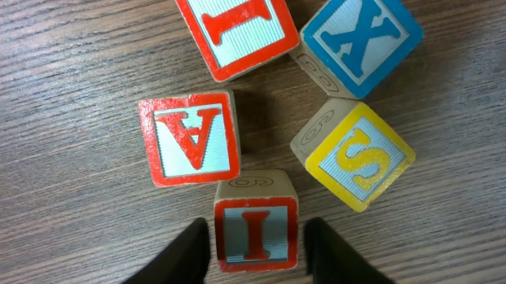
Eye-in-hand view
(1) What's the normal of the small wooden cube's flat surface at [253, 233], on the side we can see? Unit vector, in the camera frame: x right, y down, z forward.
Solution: [0.03, 0.15, -0.99]
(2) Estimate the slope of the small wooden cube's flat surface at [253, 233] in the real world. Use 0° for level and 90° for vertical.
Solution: 4 degrees
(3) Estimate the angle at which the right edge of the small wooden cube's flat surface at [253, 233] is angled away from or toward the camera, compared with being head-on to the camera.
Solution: away from the camera by 2 degrees
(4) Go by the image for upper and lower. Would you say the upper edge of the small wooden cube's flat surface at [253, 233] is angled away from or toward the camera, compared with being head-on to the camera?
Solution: toward the camera
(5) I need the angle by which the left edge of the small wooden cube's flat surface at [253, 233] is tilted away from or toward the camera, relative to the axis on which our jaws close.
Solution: toward the camera by 3 degrees
